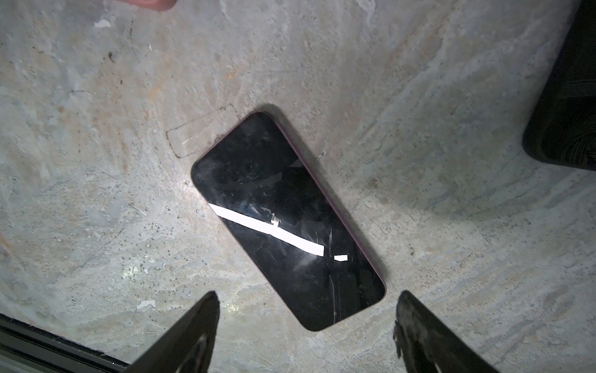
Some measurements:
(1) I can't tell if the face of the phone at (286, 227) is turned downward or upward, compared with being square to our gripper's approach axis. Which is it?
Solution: Up
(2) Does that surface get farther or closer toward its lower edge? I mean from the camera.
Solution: Farther
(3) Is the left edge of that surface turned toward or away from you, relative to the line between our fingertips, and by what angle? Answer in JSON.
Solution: {"direction": "away", "degrees": 7}
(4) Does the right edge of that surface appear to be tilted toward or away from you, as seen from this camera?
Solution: Toward
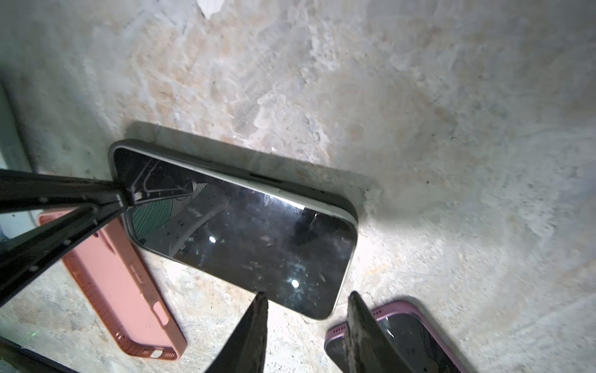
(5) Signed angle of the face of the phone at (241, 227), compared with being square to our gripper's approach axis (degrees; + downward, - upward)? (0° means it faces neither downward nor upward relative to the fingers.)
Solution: -4
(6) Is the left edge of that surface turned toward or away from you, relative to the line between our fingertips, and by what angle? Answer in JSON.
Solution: {"direction": "away", "degrees": 13}
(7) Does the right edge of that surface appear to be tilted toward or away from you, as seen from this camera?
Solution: Toward
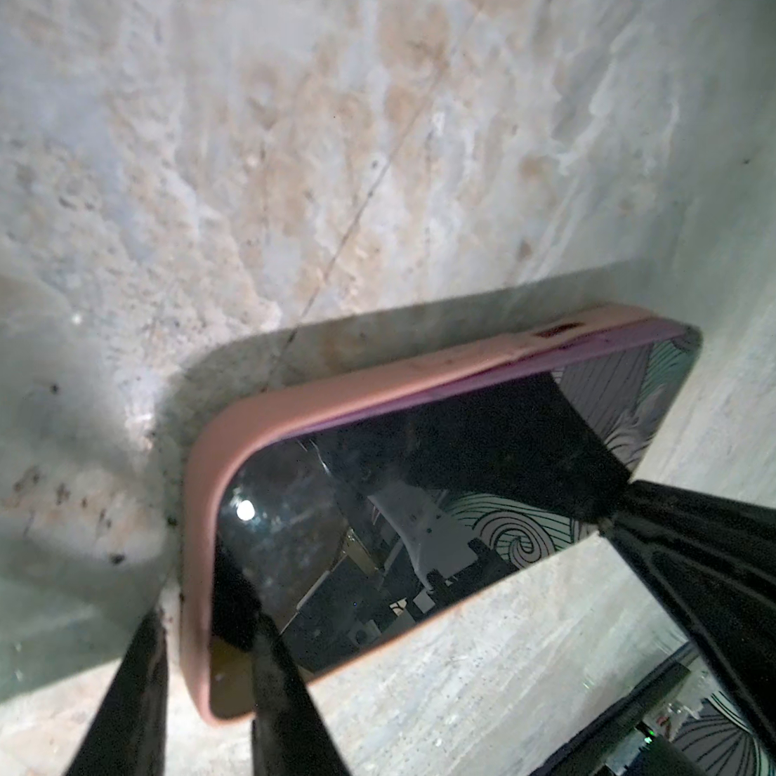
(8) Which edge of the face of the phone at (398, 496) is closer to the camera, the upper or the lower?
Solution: Upper
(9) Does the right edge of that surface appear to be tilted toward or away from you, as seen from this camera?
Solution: Away
